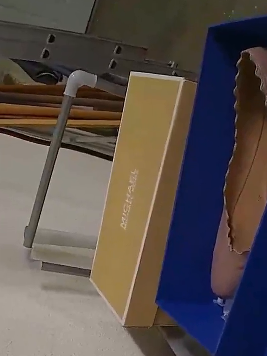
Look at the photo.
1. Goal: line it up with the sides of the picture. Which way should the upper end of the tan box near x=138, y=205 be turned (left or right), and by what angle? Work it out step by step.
Ends: upper x=163, y=75; lower x=115, y=324
Result: Turn it 11 degrees left.
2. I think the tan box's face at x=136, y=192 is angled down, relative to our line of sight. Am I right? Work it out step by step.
Normal (right, down, forward): [-0.90, -0.15, -0.40]
Result: No.
